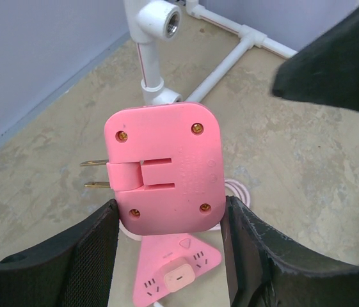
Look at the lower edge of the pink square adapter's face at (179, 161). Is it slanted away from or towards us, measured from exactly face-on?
away from us
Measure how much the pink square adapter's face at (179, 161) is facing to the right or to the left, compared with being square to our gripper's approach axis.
3° to the left
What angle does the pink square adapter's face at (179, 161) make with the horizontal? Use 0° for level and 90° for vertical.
41°
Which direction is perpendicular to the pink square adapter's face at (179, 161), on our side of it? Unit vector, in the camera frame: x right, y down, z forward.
(-0.07, 0.23, -0.97)
